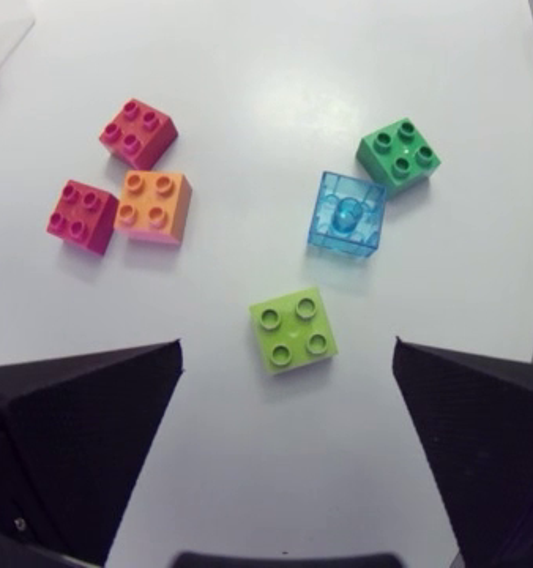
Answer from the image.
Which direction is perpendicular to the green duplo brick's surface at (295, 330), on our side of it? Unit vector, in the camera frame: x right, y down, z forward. [-0.09, -0.14, -0.99]
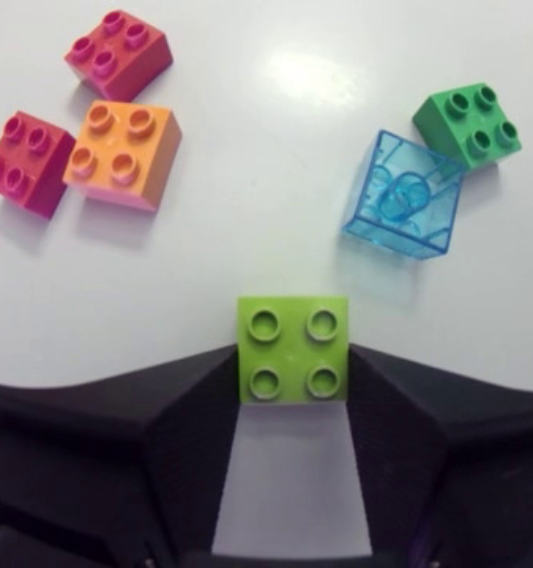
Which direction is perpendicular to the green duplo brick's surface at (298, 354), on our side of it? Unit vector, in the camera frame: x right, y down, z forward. [-0.06, -0.03, -1.00]
